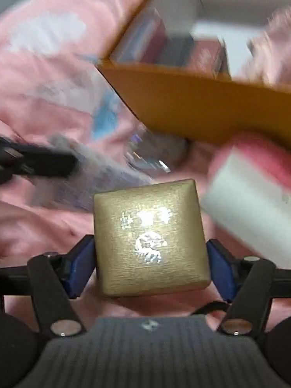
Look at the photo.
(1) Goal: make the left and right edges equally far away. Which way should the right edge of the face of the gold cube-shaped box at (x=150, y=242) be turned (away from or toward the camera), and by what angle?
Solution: turn it away from the camera by 5°
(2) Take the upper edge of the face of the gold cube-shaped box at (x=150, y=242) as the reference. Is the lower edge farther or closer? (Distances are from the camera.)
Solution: closer
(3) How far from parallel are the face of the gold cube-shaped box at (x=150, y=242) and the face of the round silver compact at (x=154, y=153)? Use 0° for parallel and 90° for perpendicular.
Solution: 15°
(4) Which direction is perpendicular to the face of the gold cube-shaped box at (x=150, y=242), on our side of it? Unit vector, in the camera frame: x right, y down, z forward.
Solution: [-0.10, -0.41, -0.91]
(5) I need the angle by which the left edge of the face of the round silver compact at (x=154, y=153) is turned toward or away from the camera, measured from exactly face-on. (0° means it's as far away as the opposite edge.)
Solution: away by 18°
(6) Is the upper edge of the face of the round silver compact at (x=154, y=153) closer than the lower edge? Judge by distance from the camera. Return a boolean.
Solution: false
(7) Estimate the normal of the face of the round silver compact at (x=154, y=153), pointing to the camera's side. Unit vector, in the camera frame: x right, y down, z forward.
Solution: [-0.31, -0.26, -0.92]
